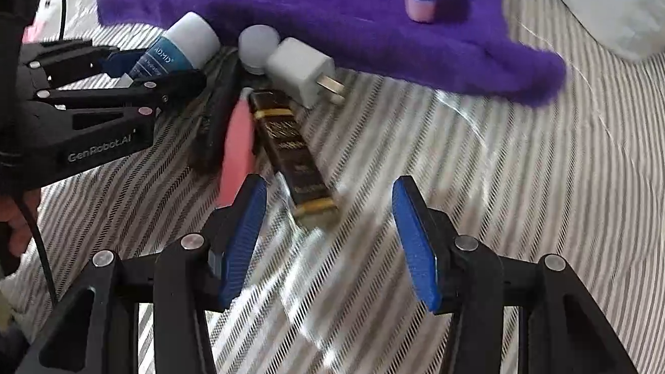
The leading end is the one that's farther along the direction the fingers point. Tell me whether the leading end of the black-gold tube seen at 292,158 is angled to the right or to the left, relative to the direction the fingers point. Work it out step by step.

Ends: upper 260,88; lower 326,227
Axis, lower to upper (right, down, forward): [-0.45, -0.85, 0.29]
Fingers: [-0.01, -0.50, 0.86]
Result: left

